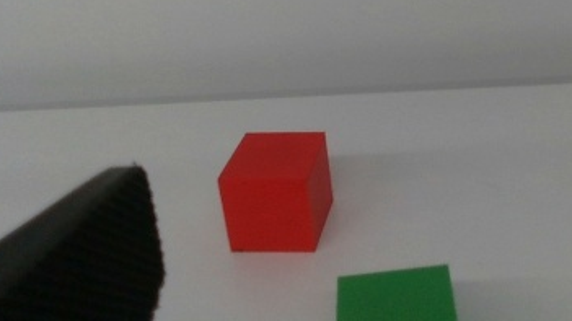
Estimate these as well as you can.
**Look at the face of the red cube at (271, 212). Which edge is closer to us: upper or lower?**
upper

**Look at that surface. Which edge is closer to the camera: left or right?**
right

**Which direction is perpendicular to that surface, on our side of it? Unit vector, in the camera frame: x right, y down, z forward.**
x=-0.24, y=0.54, z=-0.80

